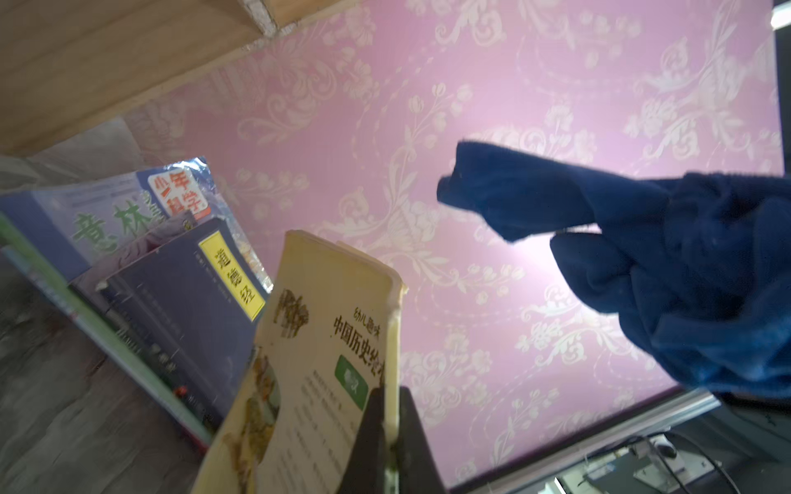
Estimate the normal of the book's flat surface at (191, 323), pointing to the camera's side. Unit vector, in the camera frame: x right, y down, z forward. x=0.94, y=-0.32, z=-0.10
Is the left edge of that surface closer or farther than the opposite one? closer
